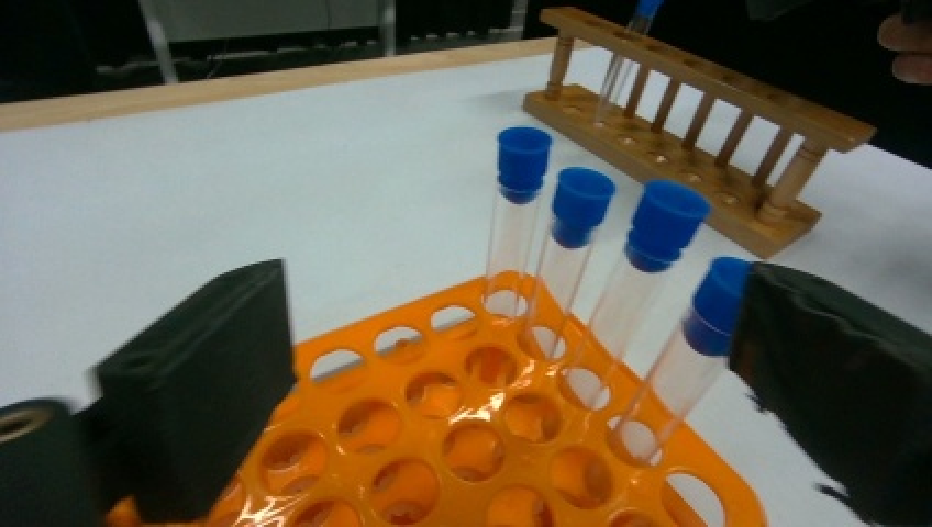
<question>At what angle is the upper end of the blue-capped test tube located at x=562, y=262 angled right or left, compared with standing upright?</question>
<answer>0 deg</answer>
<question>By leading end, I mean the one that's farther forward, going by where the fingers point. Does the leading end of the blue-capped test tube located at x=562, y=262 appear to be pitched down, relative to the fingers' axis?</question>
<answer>Yes</answer>
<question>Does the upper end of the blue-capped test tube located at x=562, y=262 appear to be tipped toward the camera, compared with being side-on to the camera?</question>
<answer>Yes</answer>
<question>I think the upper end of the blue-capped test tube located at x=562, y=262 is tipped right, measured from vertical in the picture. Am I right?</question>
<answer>Yes</answer>
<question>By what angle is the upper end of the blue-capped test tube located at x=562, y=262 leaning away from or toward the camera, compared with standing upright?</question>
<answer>1 deg toward</answer>
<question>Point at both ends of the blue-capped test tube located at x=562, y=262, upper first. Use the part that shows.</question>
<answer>x=591, y=169 and x=534, y=353</answer>
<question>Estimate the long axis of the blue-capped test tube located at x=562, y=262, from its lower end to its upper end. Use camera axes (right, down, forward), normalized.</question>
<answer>[0.09, -0.73, -0.68]</answer>
